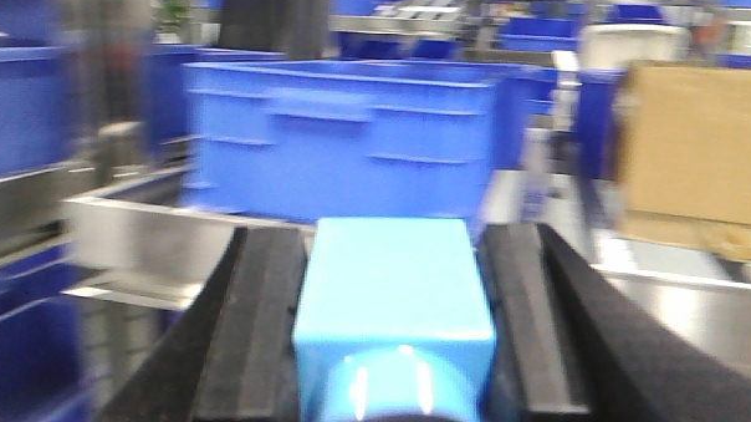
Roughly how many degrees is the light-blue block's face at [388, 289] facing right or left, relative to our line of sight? 4° right
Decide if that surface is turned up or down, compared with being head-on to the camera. up
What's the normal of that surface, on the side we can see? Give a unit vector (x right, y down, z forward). (0.03, -0.87, -0.50)
